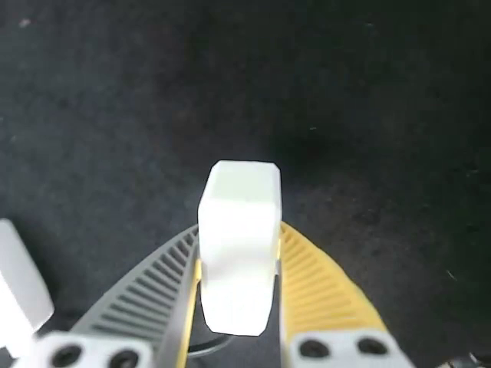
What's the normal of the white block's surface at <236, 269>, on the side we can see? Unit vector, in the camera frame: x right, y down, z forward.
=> x=-0.06, y=0.51, z=-0.86
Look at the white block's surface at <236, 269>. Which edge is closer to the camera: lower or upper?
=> the upper edge
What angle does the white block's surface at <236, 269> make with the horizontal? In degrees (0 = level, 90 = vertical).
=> 10 degrees
